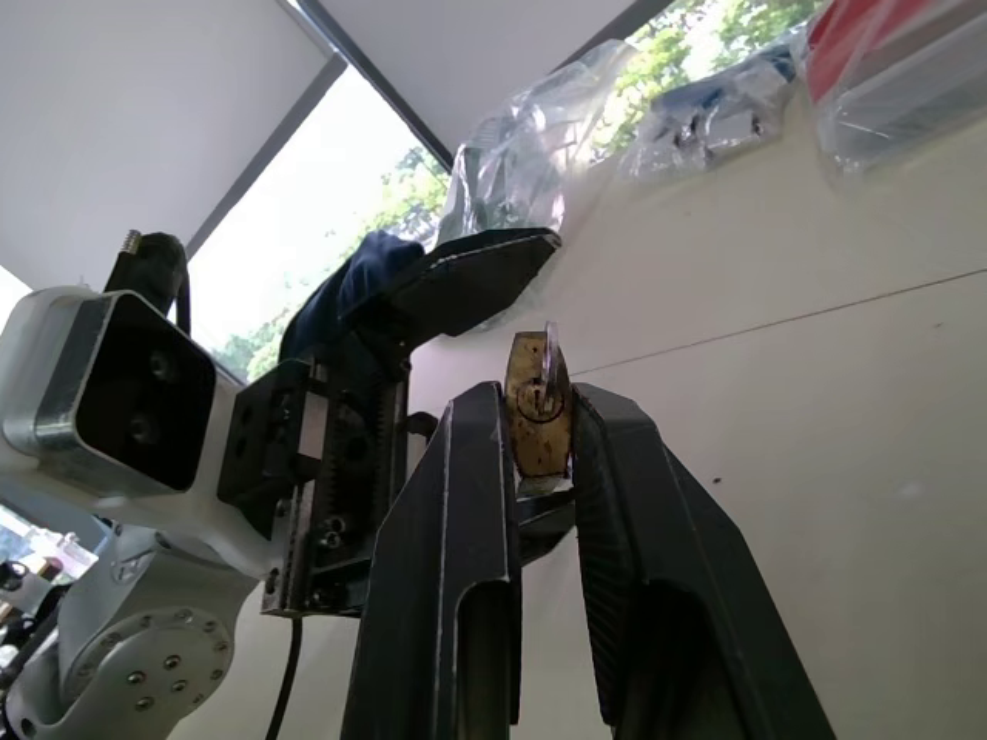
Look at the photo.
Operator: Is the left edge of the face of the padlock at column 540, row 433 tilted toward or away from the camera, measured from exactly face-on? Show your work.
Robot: Normal (right, down, forward): x=0.20, y=0.14, z=-0.97
Result: Toward.
